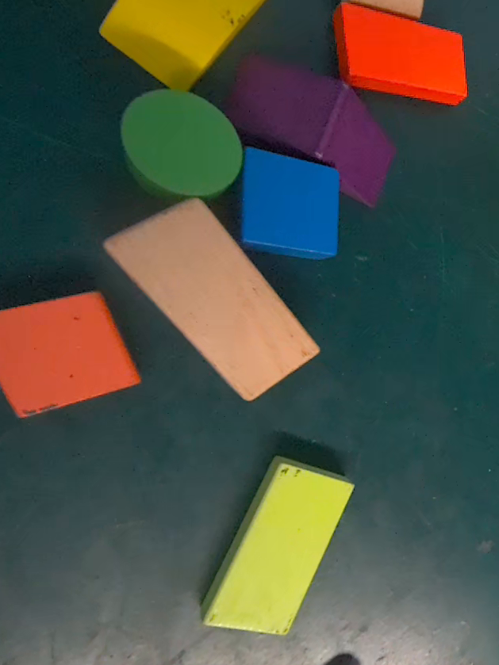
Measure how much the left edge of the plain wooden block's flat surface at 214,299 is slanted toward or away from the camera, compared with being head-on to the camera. toward the camera by 3 degrees
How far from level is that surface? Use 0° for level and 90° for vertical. 1 degree
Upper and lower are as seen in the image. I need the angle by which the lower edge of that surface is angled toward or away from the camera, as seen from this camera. away from the camera by 2 degrees
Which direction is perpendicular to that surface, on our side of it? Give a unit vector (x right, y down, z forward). (0.10, 0.08, -0.99)
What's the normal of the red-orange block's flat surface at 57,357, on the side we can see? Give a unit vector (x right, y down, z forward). (0.07, 0.04, -1.00)
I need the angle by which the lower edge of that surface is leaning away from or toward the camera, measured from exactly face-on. away from the camera by 4 degrees
